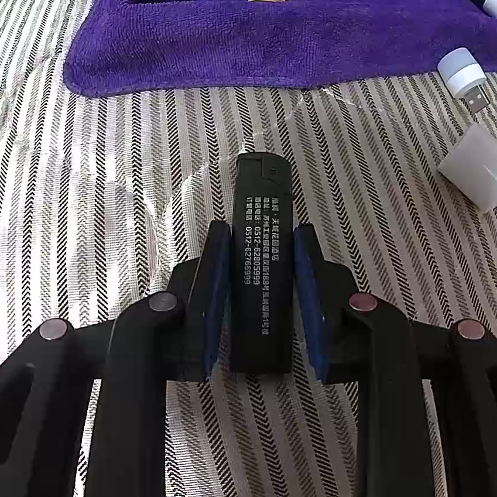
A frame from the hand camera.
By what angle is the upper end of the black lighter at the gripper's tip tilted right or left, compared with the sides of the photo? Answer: 1° right
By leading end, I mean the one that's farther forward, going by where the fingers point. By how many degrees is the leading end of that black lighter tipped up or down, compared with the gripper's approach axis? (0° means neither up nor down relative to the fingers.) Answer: 48° up
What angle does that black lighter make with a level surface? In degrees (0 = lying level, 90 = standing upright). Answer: 6°
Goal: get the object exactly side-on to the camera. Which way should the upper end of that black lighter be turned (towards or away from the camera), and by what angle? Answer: Turn it 8° towards the camera
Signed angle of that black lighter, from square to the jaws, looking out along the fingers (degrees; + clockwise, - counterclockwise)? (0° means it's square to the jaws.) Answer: 1
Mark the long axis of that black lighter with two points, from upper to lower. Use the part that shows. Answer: (263, 151) and (261, 375)
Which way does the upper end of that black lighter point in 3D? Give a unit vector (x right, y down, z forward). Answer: [0.02, -0.98, 0.18]
